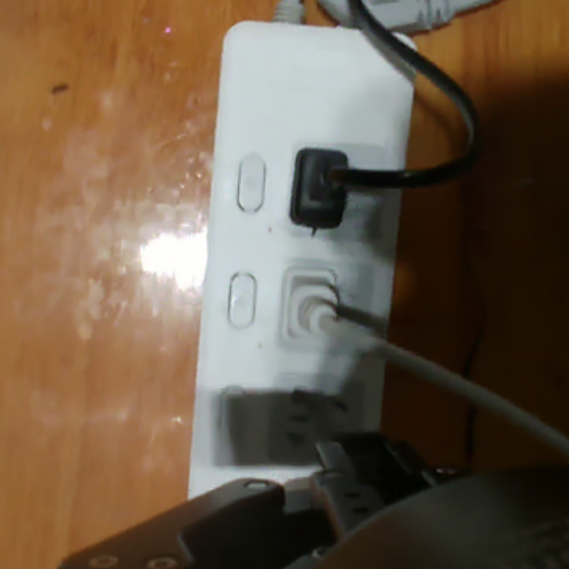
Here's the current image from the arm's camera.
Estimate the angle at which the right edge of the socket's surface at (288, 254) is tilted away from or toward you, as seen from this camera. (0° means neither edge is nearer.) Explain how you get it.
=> Normal (right, down, forward): [0.05, 0.03, -1.00]
Result: 3° away from me.
